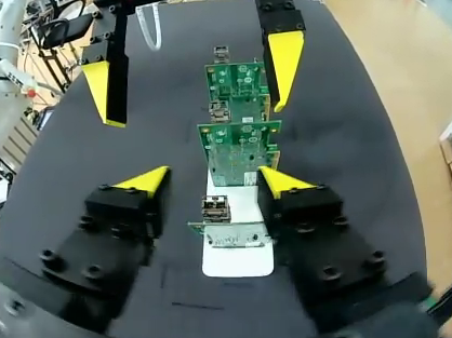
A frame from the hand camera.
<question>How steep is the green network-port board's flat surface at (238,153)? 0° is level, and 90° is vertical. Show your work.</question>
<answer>Normal (right, down, forward): x=-0.02, y=0.88, z=-0.48
Up: x=-0.08, y=-0.45, z=-0.89
Result: 88 degrees</answer>
